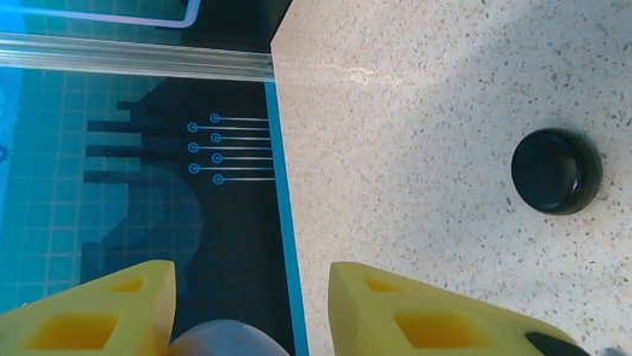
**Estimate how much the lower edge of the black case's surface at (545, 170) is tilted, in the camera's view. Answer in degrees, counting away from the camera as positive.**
0

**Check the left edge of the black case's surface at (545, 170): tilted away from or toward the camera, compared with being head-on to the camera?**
Away from the camera.

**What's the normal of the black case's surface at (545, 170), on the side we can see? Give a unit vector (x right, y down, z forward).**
(-0.90, -0.01, -0.43)

